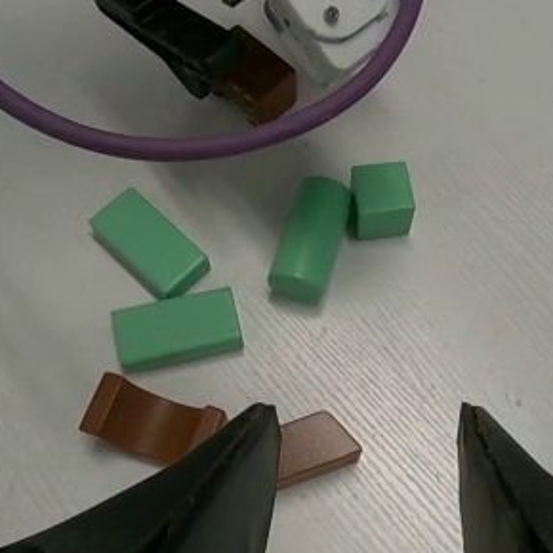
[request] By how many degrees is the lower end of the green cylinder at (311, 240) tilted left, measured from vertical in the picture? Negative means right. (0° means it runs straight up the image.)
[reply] 16
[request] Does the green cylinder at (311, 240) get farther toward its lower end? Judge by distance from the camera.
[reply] no
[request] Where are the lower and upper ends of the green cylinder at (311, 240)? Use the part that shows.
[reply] (293, 300) and (329, 178)
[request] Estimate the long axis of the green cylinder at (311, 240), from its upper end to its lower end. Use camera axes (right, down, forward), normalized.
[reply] x=-0.27, y=0.89, z=-0.36
